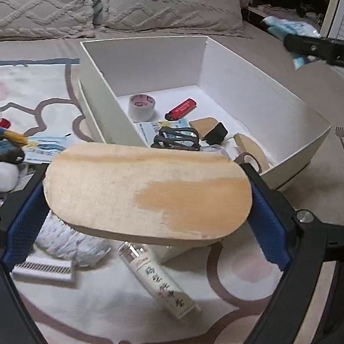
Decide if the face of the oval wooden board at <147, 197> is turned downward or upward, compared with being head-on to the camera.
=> up
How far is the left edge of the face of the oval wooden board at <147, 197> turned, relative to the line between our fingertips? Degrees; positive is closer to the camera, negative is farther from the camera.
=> -2
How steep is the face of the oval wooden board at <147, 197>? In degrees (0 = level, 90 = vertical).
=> 19 degrees
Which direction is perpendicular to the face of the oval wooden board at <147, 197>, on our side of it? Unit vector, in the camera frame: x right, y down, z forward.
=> (0.08, -0.39, -0.92)
